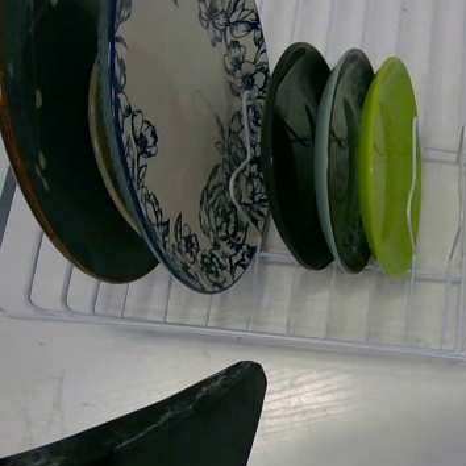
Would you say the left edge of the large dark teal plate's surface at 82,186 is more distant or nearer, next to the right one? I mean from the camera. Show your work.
Normal (right, down, forward): (0.93, -0.10, -0.35)
Result: nearer
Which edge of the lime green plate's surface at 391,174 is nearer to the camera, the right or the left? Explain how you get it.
Normal (right, down, forward): (0.82, 0.02, -0.57)
Result: the left edge
